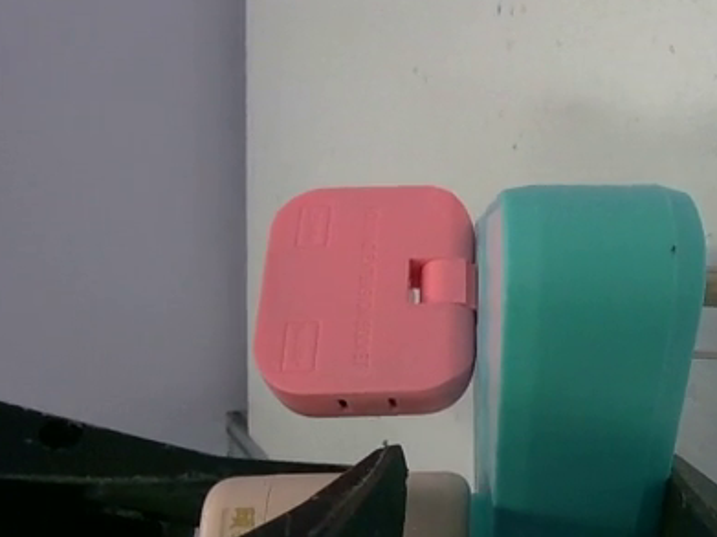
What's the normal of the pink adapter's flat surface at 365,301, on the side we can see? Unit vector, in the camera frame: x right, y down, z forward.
x=-0.28, y=-0.53, z=-0.80

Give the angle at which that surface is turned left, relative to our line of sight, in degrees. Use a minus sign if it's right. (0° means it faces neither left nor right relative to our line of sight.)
18

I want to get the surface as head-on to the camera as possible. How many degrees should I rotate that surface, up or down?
Turn it down by 31°

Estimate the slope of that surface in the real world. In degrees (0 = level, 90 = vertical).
55°

